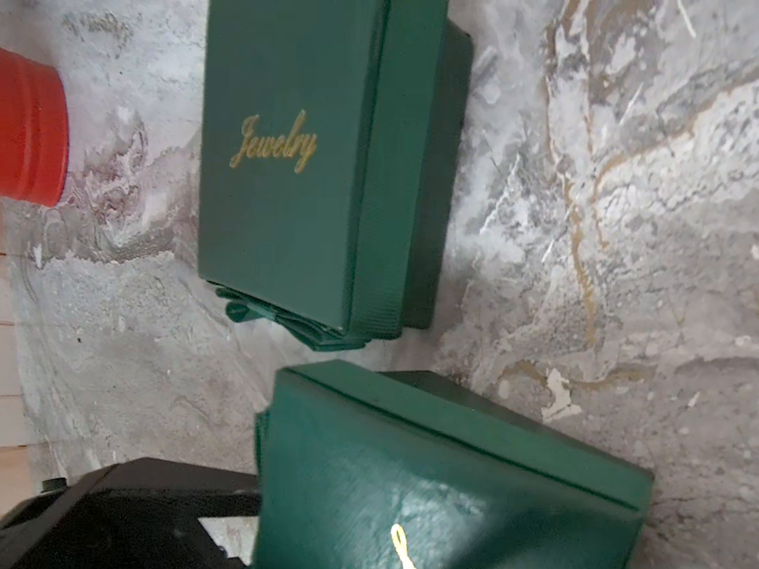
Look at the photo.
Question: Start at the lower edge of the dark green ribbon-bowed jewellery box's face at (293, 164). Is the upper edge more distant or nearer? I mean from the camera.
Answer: More distant

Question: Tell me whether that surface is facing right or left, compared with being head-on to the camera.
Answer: Left

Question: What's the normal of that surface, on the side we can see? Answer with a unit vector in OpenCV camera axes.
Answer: [-0.78, -0.11, -0.62]

